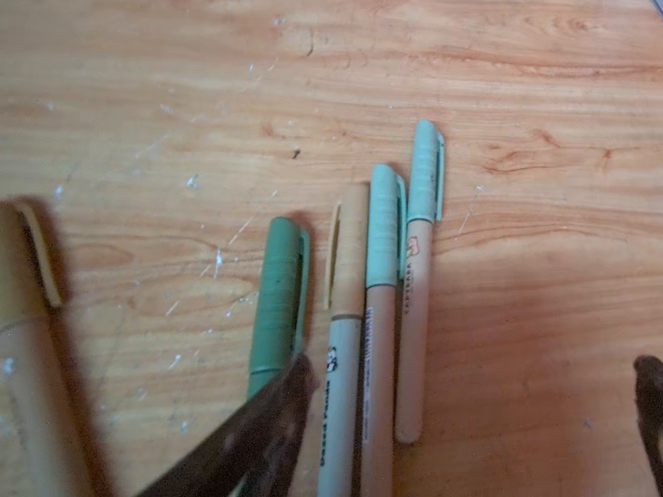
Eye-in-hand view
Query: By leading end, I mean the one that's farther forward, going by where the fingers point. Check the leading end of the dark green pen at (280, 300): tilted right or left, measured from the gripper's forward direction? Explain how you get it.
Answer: Ends: upper (290, 218); lower (269, 395)
Axis, lower to upper (right, down, forward): x=0.02, y=-0.92, z=0.38
Fingers: x=0.31, y=-0.60, z=0.74
Result: Left.
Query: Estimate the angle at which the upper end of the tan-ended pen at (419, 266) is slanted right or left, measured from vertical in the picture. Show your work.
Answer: Ends: upper (432, 121); lower (403, 443)
Result: Right by 5°.
